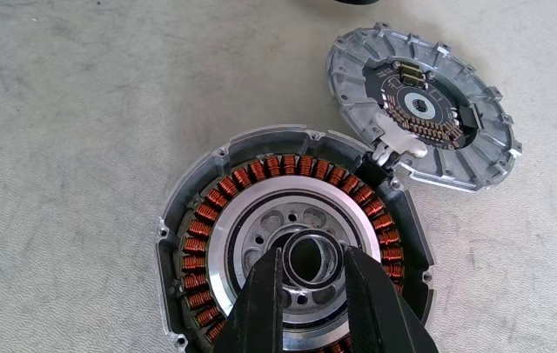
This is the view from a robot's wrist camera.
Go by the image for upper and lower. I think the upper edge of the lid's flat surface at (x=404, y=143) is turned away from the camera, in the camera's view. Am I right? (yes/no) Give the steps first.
Normal (right, down, forward): [0.32, -0.55, -0.77]
Result: yes
